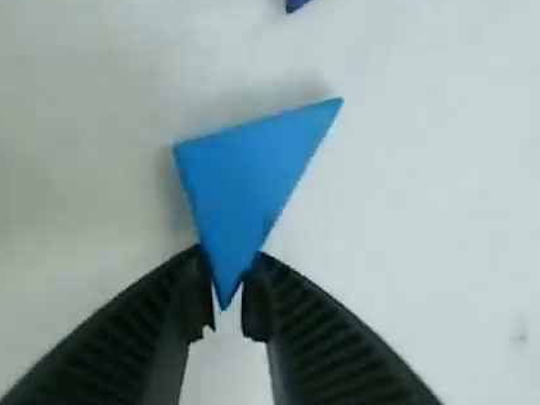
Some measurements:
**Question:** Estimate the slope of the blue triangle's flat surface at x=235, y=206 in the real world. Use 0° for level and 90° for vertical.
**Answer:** 9 degrees.

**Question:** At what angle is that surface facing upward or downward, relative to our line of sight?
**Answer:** Down by 15 degrees.

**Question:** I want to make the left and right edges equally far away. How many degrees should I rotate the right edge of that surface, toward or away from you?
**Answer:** Turn it toward me by 1 degree.

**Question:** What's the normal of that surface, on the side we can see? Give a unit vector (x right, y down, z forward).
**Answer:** (0.07, 0.24, -0.97)

